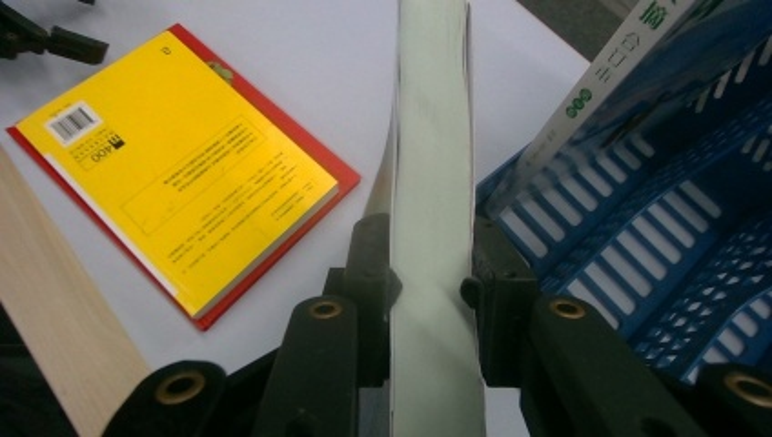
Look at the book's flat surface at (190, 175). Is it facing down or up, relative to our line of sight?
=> Up.
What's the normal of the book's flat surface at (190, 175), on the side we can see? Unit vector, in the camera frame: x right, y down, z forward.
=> (0.08, -0.33, -0.94)
